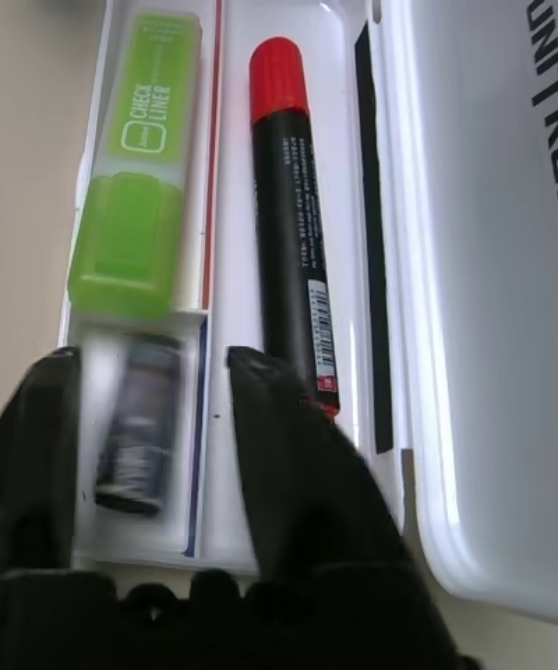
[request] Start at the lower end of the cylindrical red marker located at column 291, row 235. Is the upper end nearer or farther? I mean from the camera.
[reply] Farther.
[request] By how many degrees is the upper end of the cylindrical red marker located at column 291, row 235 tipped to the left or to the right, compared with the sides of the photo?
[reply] 6° left.
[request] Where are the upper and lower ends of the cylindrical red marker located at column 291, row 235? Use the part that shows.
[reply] column 270, row 39 and column 308, row 416
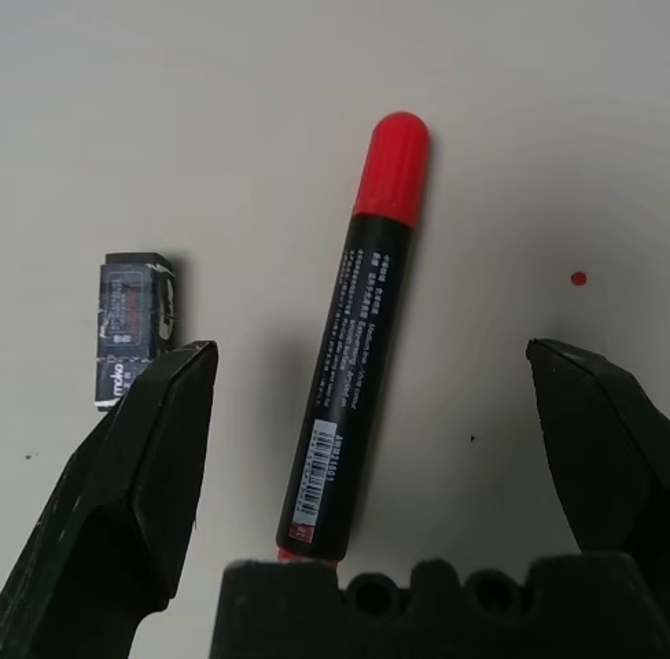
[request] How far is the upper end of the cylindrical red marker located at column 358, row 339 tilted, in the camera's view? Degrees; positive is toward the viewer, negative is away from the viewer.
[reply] -5
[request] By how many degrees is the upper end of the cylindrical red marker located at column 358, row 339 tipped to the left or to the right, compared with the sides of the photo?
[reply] 13° right.
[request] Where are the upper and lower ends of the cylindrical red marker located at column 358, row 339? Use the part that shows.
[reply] column 409, row 113 and column 306, row 565
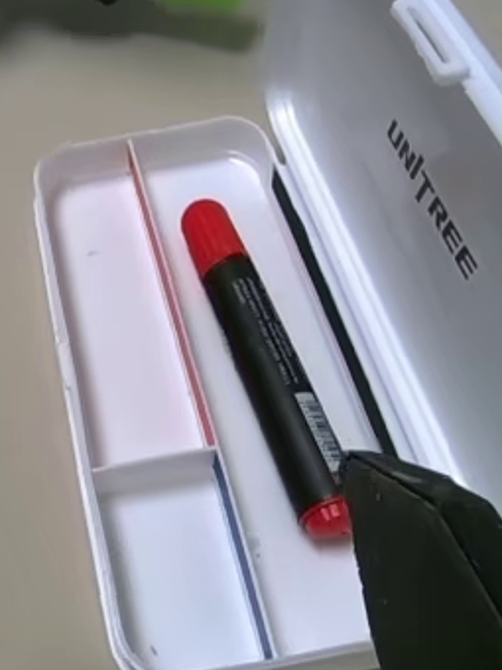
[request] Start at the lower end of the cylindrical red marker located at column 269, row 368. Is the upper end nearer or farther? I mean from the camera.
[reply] Farther.
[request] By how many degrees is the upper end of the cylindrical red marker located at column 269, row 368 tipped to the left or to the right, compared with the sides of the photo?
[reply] 23° left.
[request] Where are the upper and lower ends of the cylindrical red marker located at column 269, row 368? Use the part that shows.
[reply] column 197, row 202 and column 340, row 537
